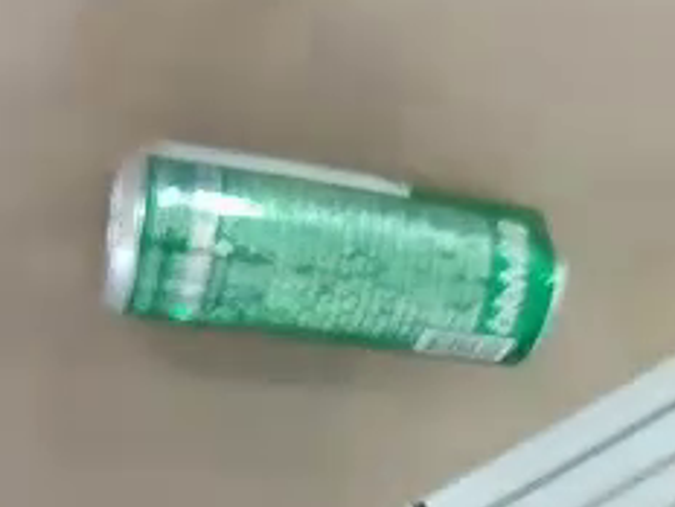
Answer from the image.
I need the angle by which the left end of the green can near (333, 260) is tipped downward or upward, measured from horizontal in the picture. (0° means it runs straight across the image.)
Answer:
11 degrees up.
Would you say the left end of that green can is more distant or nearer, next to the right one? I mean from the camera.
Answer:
Nearer.
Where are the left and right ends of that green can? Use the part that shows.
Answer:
(107, 221) and (559, 305)
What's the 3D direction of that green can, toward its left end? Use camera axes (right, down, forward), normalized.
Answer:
[-0.94, -0.18, -0.29]
